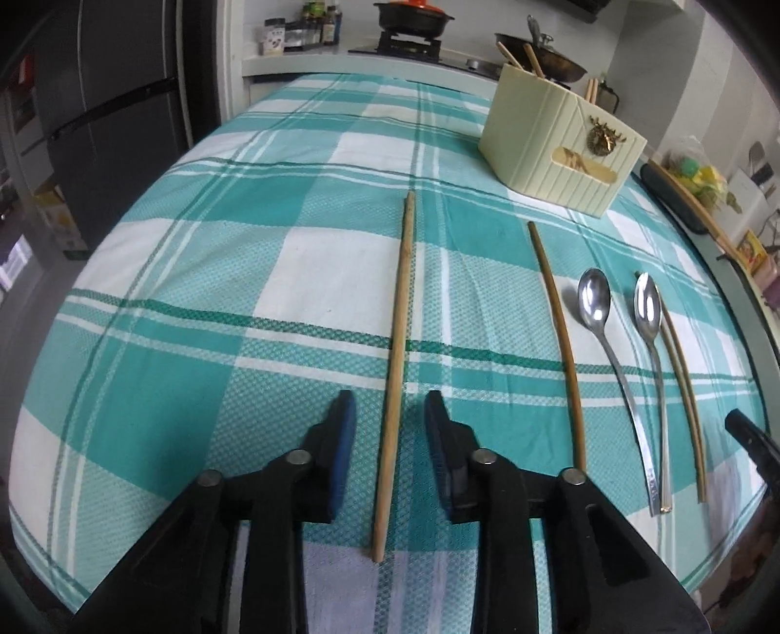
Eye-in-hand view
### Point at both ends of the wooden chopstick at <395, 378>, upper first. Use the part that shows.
<410, 190> and <377, 563>

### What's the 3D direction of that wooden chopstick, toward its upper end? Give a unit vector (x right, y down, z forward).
[0.09, -0.80, 0.60]

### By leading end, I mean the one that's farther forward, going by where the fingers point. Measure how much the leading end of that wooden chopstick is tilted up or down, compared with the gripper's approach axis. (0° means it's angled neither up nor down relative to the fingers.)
up by 39 degrees

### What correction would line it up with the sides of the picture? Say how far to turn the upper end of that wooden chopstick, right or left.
turn it left by 5 degrees

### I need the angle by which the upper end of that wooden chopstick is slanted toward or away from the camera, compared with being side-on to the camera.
away from the camera by 39 degrees

